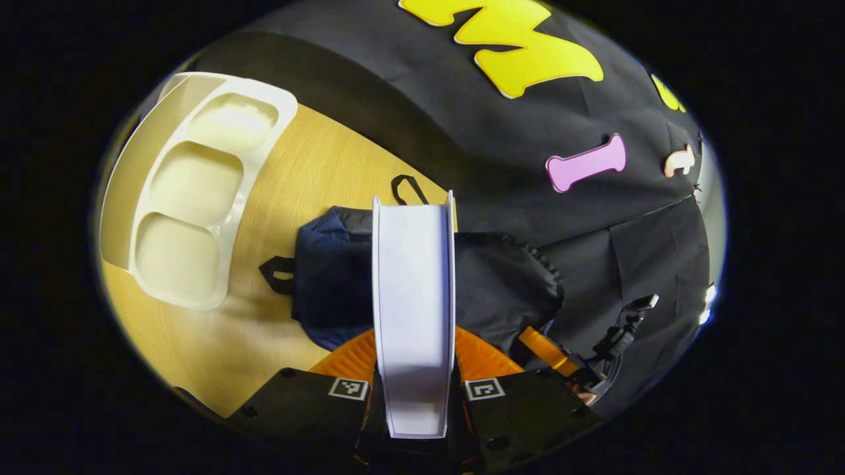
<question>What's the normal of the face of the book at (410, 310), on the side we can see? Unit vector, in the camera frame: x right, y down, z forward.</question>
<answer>x=0.01, y=-0.17, z=-0.99</answer>
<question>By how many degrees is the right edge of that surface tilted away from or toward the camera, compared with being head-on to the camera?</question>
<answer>Toward the camera by 3 degrees</answer>
